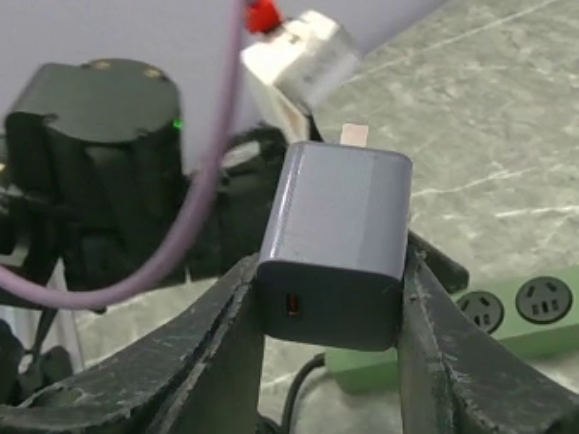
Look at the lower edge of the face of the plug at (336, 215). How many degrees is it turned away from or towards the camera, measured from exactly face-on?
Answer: 35° towards the camera
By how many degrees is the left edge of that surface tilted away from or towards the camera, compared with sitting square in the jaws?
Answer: 4° towards the camera
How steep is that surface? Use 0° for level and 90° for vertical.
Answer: 27°
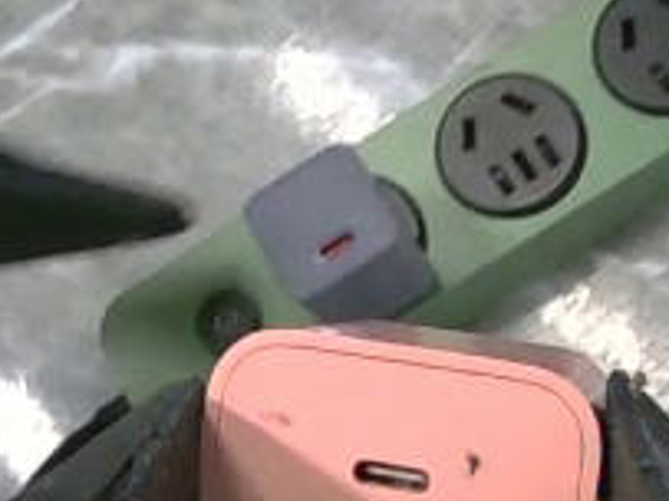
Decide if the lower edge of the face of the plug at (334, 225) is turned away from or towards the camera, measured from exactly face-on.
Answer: towards the camera
